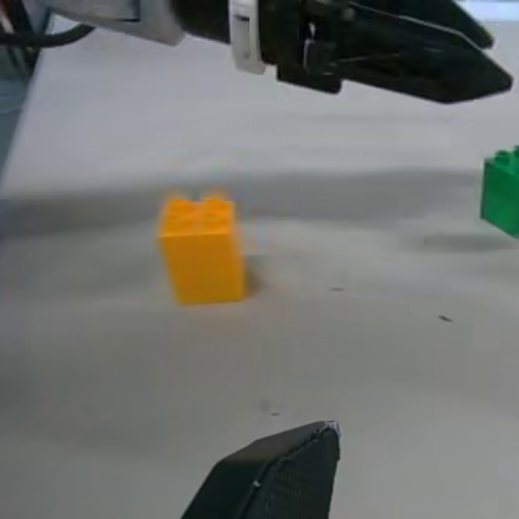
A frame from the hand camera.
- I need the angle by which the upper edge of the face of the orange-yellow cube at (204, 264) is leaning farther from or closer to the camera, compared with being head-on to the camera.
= Closer to the camera by 33 deg
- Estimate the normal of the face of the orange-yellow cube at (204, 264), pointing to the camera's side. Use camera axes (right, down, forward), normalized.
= x=-0.05, y=0.53, z=-0.85
